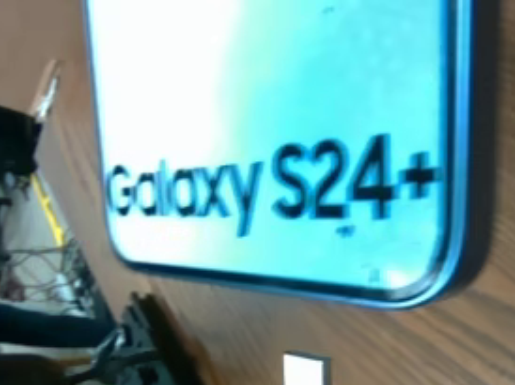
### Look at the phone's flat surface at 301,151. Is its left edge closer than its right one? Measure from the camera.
No

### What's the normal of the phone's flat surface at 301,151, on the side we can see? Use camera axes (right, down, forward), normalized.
x=-0.77, y=0.00, z=-0.64

